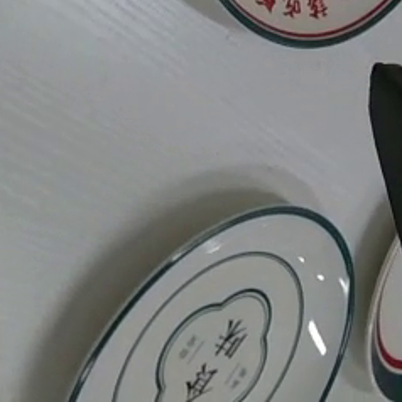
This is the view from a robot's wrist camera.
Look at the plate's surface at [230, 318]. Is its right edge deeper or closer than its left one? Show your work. Normal (right, down, forward): [0.60, 0.44, -0.67]
Result: deeper
